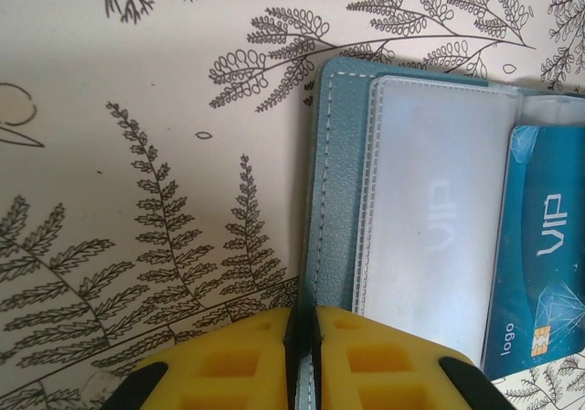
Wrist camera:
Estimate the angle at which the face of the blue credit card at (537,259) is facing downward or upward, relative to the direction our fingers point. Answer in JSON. {"direction": "up", "degrees": 15}
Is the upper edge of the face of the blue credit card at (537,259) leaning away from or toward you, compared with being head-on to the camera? toward
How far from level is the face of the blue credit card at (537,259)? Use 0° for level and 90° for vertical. 5°
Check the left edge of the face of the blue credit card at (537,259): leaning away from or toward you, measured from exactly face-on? toward
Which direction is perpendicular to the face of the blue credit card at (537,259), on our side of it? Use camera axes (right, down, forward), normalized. [0.35, 0.20, -0.92]
